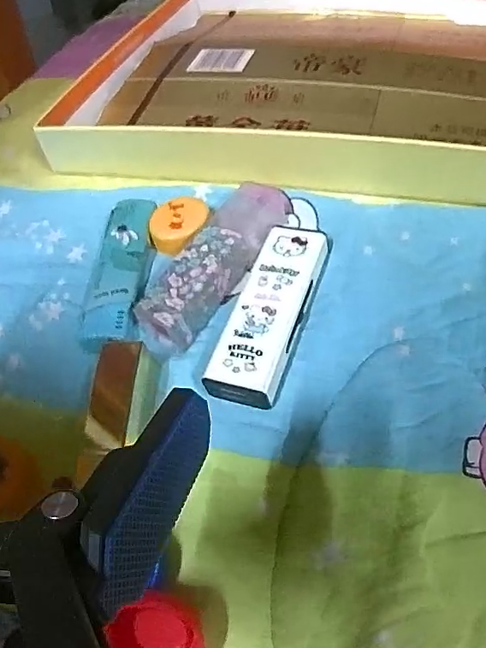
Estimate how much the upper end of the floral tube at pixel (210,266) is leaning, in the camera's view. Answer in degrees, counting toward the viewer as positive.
-25
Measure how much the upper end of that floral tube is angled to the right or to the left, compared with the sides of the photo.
right by 37 deg
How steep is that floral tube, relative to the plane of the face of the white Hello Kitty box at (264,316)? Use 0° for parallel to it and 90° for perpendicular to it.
3 deg
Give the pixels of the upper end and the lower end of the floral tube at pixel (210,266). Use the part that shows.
(275,184) and (148,350)
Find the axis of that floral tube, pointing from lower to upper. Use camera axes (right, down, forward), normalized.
x=0.52, y=-0.77, z=0.37
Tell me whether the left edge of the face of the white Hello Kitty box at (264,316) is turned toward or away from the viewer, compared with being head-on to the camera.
away
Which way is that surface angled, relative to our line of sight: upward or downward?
up
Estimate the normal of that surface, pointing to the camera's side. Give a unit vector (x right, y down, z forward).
x=-0.19, y=-0.57, z=-0.80
